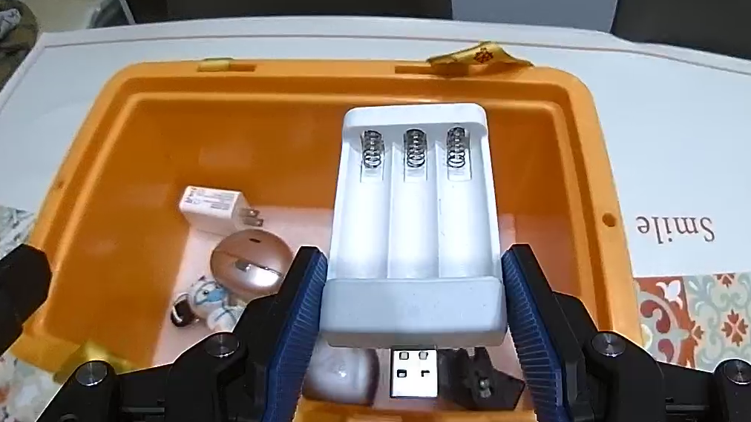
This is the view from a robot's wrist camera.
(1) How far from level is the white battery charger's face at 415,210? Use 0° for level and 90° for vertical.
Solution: 2 degrees
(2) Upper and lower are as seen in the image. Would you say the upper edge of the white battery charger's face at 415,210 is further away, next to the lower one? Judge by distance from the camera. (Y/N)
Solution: Y
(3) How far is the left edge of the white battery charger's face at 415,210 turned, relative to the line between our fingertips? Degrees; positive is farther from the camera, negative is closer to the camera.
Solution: 3
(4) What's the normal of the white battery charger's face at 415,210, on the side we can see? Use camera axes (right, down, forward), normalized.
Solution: (-0.11, -0.49, -0.87)
